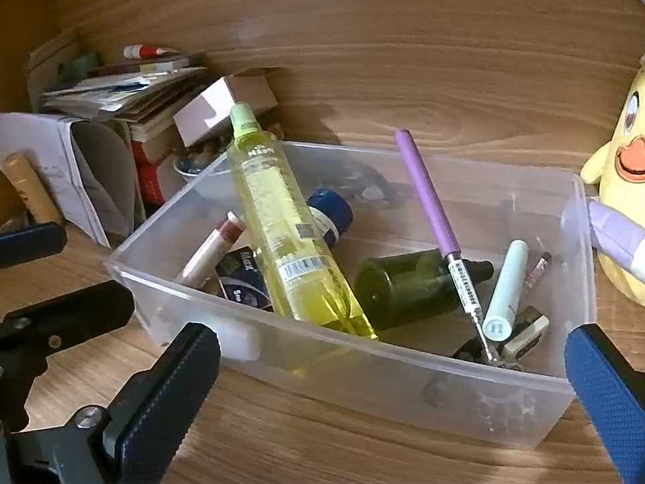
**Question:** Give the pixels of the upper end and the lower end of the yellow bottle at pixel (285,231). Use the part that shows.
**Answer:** (233,105) and (345,354)

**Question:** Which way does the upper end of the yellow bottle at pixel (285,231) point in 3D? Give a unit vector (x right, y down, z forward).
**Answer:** [-0.40, -0.78, 0.49]

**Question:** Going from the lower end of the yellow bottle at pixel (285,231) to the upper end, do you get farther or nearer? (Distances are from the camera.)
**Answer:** farther

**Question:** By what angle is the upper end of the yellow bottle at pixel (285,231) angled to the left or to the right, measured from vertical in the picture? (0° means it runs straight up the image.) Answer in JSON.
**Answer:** {"direction": "left", "degrees": 24}

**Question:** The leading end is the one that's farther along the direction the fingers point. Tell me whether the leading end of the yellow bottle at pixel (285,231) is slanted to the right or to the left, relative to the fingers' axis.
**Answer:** left

